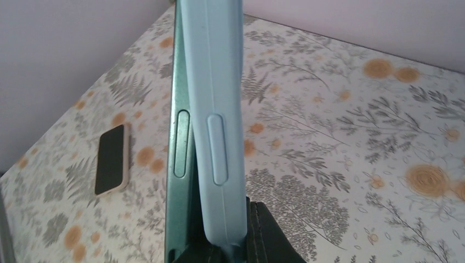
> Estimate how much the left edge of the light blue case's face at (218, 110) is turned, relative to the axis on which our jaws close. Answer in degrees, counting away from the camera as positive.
-7
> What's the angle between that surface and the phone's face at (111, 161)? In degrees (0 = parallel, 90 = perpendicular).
51°
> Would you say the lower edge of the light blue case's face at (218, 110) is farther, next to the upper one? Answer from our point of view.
Yes
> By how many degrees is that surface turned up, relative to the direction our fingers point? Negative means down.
10
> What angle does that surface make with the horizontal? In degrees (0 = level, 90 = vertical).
50°
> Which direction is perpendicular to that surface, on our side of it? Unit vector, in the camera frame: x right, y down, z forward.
(0.08, 0.25, -0.96)
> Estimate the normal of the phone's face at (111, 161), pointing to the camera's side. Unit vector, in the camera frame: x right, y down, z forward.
(-0.36, -0.46, -0.81)
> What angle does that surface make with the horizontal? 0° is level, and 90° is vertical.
0°
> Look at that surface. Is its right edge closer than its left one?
Yes
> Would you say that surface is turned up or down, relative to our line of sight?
Up
